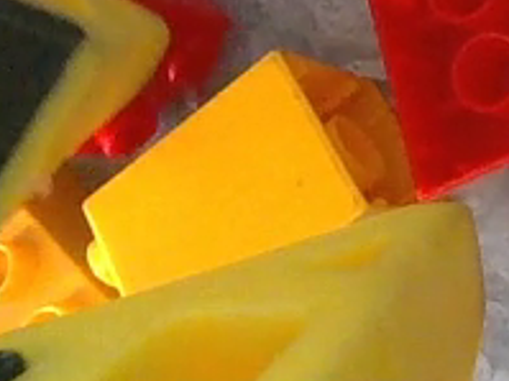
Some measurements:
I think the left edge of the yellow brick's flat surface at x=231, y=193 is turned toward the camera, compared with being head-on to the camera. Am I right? No.
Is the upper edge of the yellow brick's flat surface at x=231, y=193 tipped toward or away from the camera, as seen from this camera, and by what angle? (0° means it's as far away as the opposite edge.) Away from the camera by 6 deg.
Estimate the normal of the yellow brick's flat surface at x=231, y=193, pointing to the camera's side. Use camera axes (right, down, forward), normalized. (-0.54, -0.09, -0.83)
